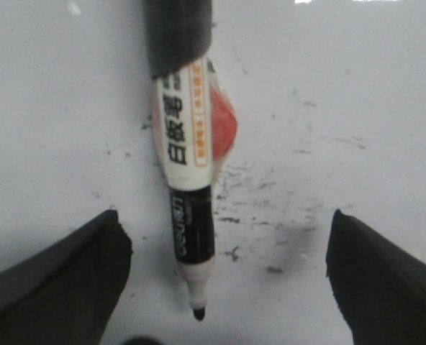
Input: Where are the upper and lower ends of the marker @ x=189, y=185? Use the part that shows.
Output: x=180, y=57 and x=199, y=320
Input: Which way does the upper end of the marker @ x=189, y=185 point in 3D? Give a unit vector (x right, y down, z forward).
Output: (-0.04, -0.92, -0.40)
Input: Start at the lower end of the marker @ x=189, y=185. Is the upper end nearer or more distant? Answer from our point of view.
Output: nearer
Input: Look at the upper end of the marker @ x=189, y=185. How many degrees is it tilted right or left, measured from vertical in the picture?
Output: left by 4°
